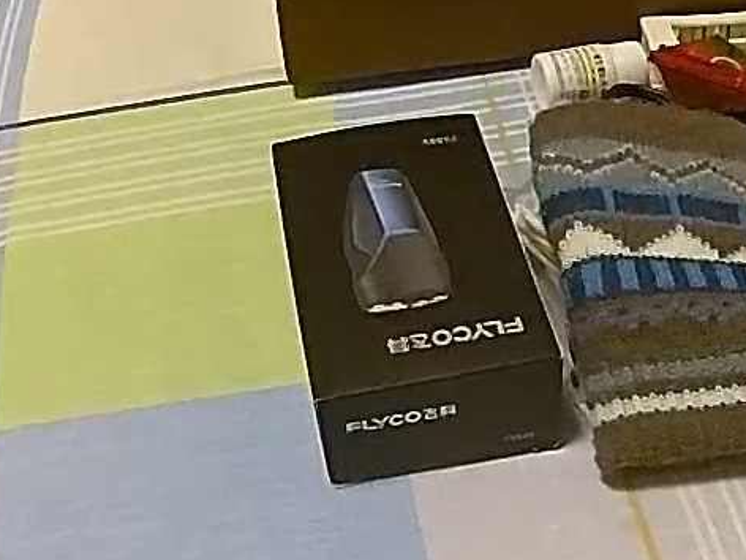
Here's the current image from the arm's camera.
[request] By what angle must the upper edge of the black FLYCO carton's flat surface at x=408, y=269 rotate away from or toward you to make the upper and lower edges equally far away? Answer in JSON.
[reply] {"turn": "toward", "degrees": 44}
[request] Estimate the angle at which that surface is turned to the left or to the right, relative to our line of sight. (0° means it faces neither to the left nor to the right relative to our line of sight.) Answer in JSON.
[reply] {"direction": "left", "degrees": 4}
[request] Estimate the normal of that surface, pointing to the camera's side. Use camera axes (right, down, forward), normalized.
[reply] (-0.07, -0.68, -0.73)
